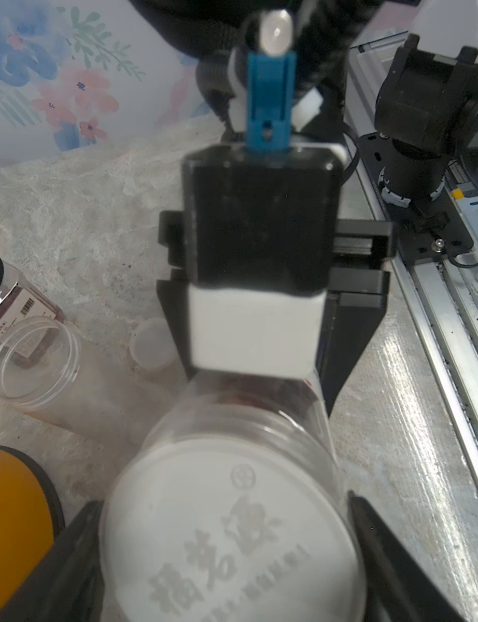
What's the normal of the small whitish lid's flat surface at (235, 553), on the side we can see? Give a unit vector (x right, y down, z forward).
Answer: (-0.07, 0.04, -1.00)
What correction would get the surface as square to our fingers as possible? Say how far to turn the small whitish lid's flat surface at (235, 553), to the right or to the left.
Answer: turn it 7° to the right
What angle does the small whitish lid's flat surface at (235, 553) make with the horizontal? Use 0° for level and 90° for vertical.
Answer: 31°
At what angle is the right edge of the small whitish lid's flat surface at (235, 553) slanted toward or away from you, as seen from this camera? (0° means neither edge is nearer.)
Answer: 6° toward me
